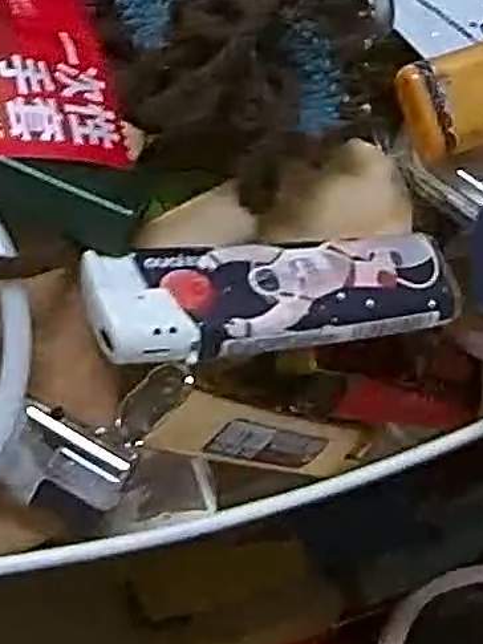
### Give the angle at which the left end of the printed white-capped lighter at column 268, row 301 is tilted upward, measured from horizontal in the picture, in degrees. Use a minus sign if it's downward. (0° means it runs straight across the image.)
-5

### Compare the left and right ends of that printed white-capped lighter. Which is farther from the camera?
right

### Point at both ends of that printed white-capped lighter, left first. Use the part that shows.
column 82, row 313 and column 453, row 277

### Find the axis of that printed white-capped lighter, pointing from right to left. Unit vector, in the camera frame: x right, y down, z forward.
[-0.92, 0.08, -0.38]

